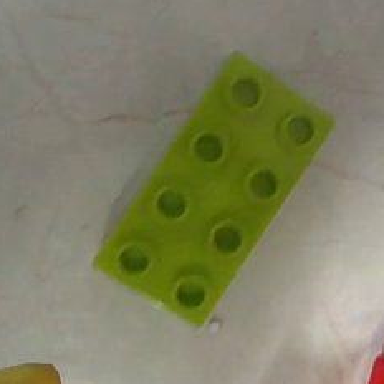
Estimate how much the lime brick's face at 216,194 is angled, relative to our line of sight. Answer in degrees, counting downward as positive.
6

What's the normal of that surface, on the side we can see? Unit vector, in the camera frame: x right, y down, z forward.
[0.03, 0.10, -0.99]

